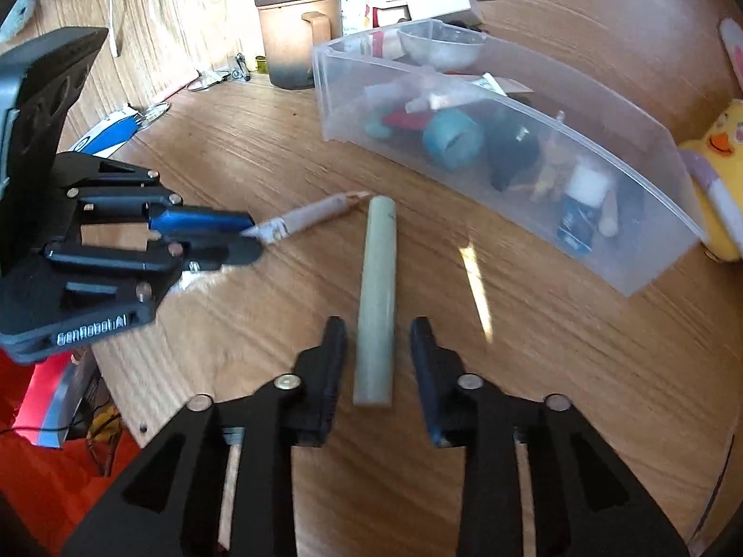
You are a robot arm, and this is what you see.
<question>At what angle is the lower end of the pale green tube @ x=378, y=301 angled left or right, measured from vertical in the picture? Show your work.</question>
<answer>Ends: lower x=374, y=405; upper x=382, y=196
Result: 2° left.</answer>
